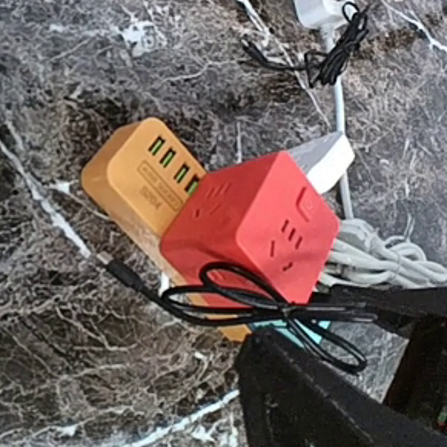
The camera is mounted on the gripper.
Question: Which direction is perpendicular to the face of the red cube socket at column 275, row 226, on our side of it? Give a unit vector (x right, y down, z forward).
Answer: [0.65, -0.07, -0.75]

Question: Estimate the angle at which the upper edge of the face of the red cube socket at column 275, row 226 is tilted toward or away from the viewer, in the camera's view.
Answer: away from the viewer by 6°

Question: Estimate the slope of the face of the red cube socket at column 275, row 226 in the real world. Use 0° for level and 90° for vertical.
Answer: 1°

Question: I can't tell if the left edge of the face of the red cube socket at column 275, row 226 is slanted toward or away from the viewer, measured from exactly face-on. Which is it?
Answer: toward the viewer

